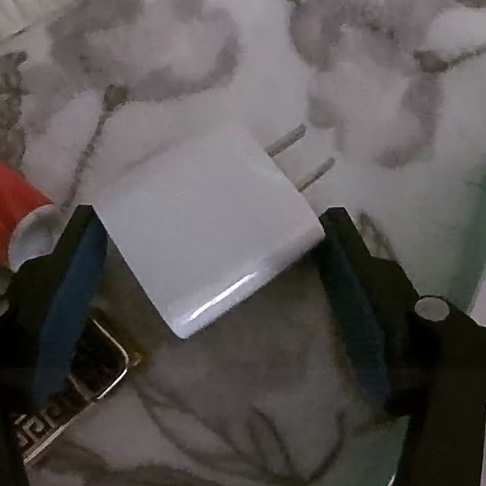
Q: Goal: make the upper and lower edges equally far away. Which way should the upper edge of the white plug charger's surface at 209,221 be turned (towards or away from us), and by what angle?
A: Turn it towards us by 13°.
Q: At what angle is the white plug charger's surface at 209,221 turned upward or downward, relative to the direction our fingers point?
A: Upward by 44°.
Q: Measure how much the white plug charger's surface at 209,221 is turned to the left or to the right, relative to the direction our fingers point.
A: To the left by 7°.
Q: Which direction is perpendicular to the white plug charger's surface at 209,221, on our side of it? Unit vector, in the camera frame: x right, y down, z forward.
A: [-0.01, -0.19, -0.98]
